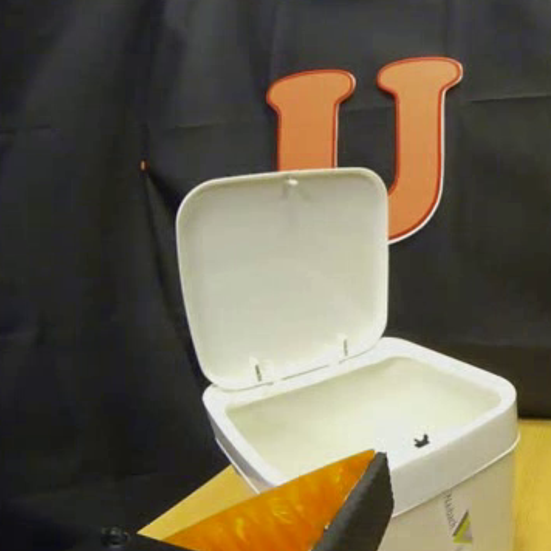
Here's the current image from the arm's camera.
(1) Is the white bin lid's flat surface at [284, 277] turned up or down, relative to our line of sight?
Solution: Down.
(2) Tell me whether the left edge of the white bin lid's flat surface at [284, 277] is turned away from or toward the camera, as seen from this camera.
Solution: Toward the camera.
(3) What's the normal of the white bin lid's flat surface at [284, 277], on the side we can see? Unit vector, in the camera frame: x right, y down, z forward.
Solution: (0.42, 0.28, -0.86)
